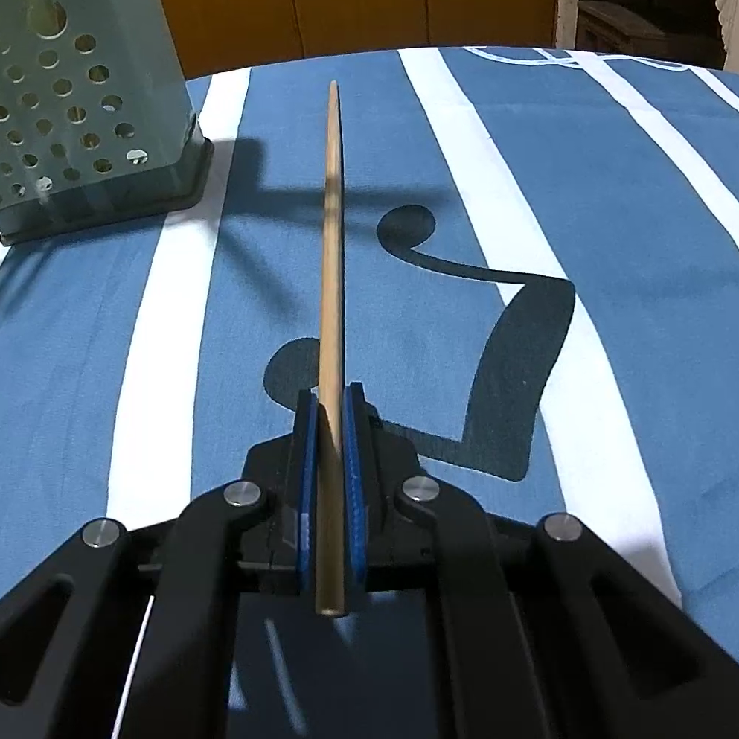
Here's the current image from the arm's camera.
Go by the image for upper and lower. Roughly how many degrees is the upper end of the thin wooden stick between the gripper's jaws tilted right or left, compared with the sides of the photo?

0 degrees

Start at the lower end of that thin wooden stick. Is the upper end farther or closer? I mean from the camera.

Farther

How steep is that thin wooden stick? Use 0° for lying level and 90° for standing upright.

4 degrees

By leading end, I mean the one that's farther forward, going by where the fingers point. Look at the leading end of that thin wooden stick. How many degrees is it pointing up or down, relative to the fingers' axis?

32 degrees up

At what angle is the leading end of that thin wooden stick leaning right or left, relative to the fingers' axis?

1 degree right

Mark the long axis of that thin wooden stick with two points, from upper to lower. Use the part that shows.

x=333, y=81 and x=329, y=615

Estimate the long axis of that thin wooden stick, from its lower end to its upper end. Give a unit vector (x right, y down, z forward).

x=-0.04, y=-0.83, z=0.55

